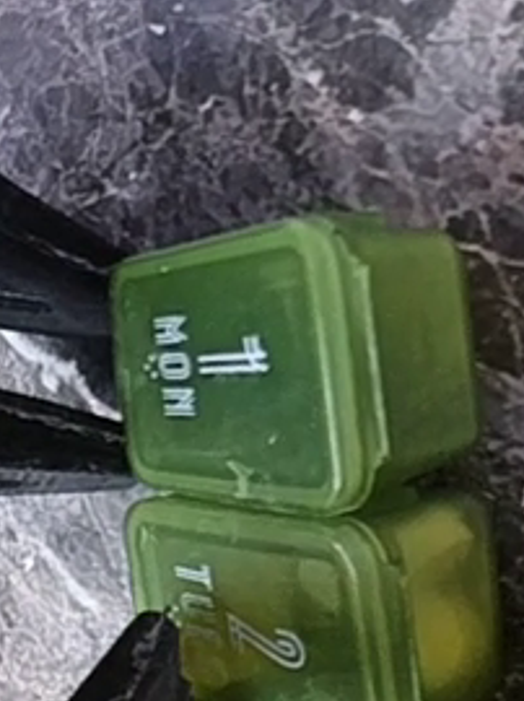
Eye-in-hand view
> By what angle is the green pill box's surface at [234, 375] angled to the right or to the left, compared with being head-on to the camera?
left by 48°
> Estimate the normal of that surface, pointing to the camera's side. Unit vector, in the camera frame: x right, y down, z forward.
(-0.72, 0.08, -0.69)
